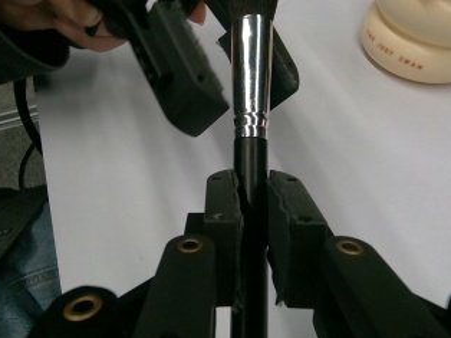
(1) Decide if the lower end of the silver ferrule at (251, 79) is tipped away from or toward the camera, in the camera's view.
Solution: toward the camera
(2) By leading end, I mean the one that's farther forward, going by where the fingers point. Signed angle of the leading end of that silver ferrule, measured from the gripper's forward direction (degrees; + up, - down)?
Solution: 60
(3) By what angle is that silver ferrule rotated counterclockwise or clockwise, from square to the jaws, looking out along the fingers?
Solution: 2° clockwise
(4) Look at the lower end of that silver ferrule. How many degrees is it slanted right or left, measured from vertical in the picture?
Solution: 1° left
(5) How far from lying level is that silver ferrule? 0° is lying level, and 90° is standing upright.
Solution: 19°
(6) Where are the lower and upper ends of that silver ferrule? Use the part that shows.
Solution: (249, 137) and (252, 14)
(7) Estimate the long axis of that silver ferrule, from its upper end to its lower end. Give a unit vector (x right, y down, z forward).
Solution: [-0.04, 0.97, -0.22]
